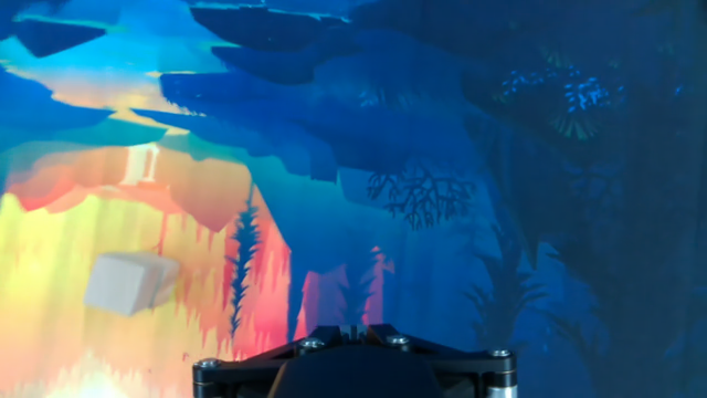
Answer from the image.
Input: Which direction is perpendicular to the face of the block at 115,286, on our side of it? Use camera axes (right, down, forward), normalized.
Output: (-0.05, -0.09, -0.99)
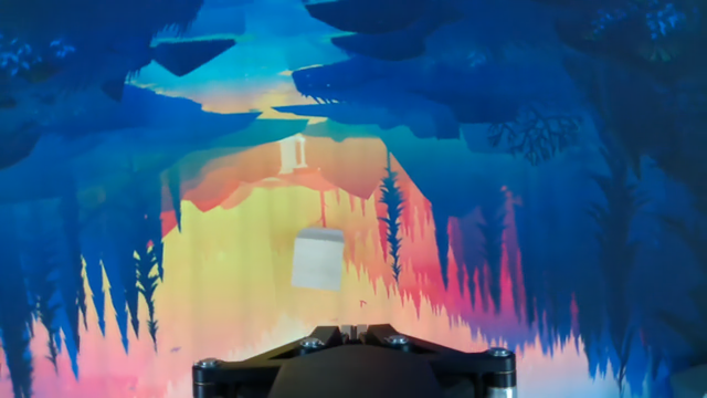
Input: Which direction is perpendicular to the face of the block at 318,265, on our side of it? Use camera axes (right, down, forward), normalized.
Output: (0.05, 0.11, -0.99)
